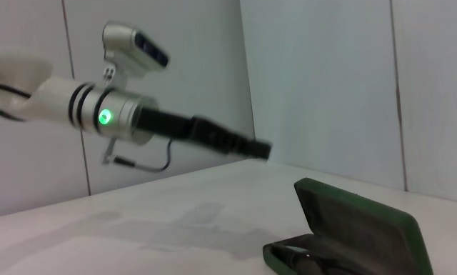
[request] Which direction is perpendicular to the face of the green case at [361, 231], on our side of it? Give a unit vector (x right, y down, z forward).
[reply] [-0.82, 0.40, -0.42]
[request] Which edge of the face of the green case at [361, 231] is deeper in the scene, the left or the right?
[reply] The left edge.
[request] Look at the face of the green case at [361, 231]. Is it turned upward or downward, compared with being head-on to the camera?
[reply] Down.
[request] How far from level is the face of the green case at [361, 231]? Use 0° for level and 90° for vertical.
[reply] 76 degrees.
